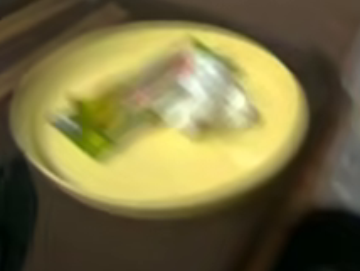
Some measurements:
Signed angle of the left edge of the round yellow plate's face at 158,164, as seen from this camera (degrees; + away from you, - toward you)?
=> 4
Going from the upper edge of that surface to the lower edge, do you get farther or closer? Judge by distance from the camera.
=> closer
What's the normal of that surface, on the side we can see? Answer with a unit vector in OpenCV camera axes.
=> [-0.02, -0.70, -0.71]
